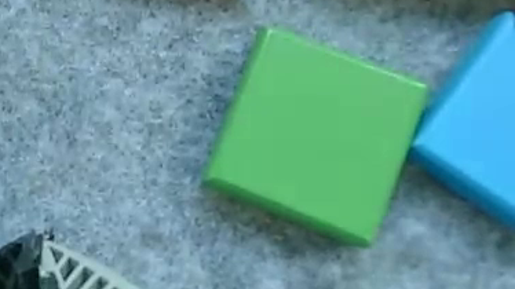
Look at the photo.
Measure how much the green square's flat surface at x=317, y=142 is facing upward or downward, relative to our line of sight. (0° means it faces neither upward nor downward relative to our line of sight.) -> 8 degrees up
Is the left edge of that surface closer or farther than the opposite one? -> closer
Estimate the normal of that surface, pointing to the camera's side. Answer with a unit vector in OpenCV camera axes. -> x=0.23, y=-0.13, z=-0.97
